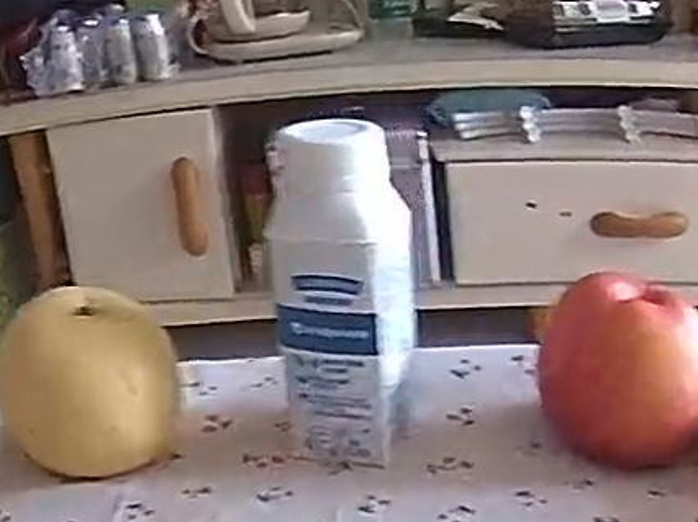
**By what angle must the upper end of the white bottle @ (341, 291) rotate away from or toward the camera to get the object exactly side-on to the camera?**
turn it 17° away from the camera

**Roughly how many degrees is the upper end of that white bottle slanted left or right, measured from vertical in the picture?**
5° left

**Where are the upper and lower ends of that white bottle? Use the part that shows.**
(325, 118) and (353, 466)

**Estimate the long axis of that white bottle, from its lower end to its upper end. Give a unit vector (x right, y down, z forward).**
x=-0.06, y=-0.97, z=-0.25

